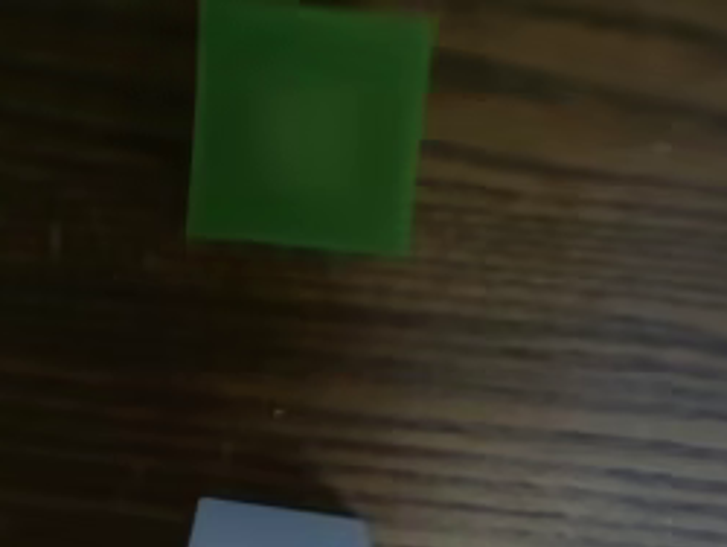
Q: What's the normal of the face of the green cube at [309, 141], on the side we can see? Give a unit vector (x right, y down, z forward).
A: [0.14, 0.02, -0.99]
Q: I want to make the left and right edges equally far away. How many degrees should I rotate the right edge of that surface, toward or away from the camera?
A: Turn it toward the camera by 5°
